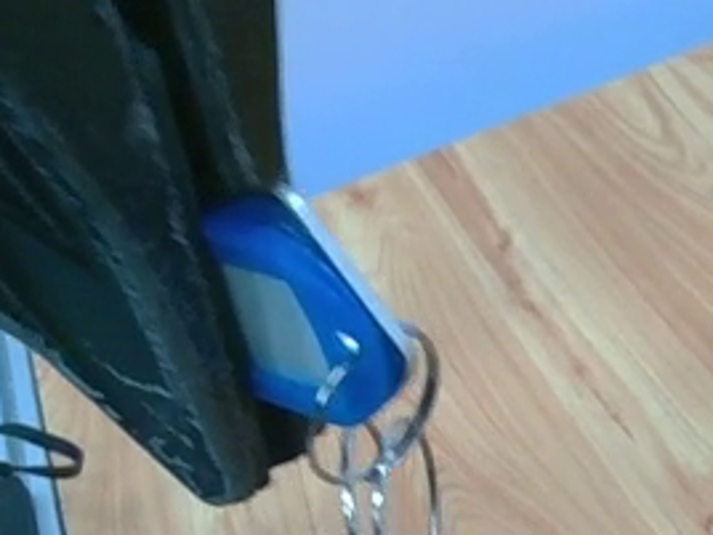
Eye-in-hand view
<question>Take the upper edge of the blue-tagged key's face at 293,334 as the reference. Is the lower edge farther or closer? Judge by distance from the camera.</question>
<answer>farther</answer>
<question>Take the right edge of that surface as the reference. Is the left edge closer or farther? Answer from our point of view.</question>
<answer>farther</answer>
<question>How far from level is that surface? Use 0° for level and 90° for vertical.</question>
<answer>89 deg</answer>
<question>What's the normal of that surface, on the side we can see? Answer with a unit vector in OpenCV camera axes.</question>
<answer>[-0.63, 0.54, -0.55]</answer>
